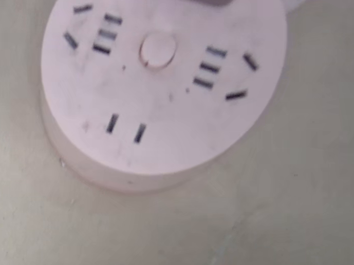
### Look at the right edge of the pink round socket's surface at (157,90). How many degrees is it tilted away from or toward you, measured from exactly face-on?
Away from me by 14°

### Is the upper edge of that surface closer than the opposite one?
No

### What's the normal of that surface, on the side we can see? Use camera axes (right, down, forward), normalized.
(0.28, -0.37, -0.89)

